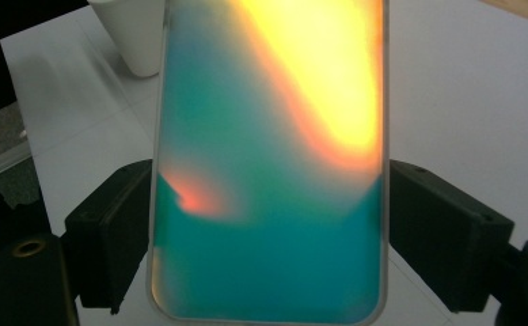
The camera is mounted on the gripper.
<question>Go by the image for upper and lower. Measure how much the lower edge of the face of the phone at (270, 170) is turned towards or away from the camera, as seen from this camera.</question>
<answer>2 degrees towards.</answer>
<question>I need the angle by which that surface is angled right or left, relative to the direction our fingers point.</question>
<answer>0 degrees.</answer>
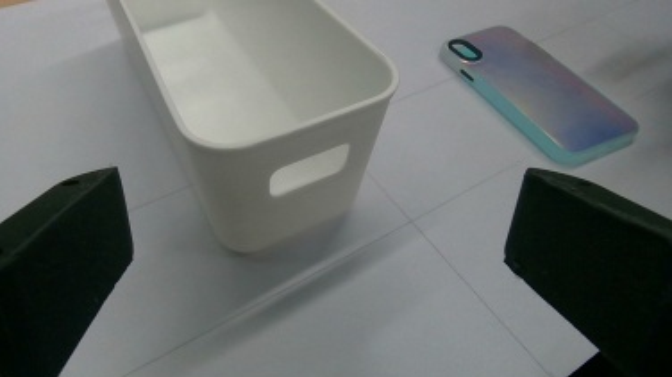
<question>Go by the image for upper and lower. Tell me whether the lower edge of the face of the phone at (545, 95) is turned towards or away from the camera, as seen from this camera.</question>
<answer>Towards.</answer>
